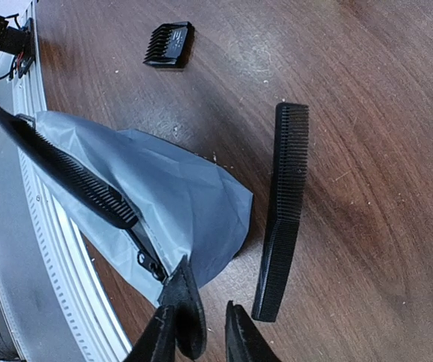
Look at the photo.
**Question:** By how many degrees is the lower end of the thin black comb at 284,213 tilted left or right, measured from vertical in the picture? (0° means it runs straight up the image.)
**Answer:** 7 deg left

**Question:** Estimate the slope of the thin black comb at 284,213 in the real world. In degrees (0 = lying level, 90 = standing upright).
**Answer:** 1 deg

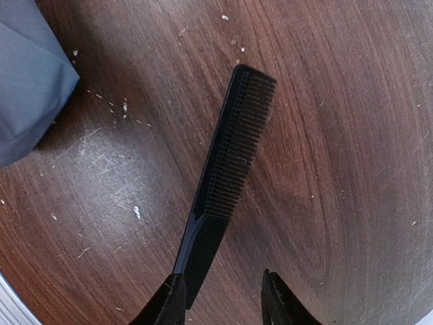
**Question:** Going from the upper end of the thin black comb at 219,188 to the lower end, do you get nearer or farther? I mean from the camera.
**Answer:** Farther

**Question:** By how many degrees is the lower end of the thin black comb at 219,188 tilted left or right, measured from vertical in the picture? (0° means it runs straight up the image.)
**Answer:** 19 deg left

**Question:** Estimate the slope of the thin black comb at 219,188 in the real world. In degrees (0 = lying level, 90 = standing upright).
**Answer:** 1 deg

